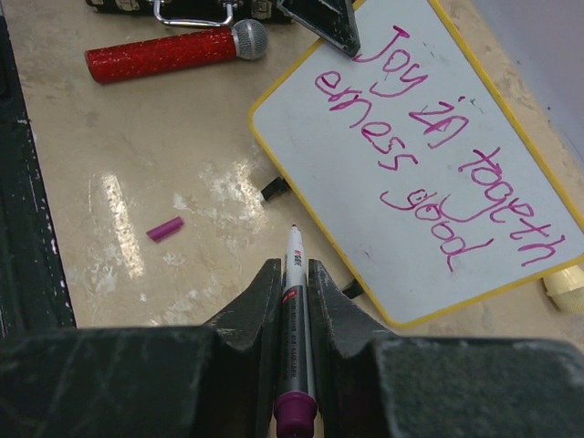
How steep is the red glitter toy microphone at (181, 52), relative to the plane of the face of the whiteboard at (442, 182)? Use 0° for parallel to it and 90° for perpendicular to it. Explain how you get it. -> Ends: right (267, 36); left (89, 70)
Axis, left to right (right, down, forward): [0.95, -0.27, 0.15]
Other normal: [-0.47, 0.32, -0.82]
Result: 41 degrees
